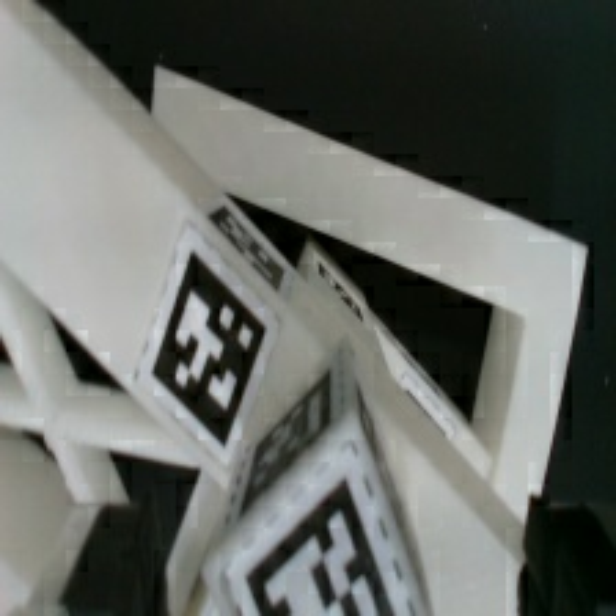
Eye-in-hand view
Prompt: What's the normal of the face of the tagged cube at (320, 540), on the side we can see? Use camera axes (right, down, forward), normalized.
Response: (-0.08, 0.15, -0.99)

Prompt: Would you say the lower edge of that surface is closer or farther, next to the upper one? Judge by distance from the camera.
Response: Farther.

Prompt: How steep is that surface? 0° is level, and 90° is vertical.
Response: 5 degrees.

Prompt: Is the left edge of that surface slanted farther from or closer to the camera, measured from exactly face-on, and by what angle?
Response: 3 degrees farther.

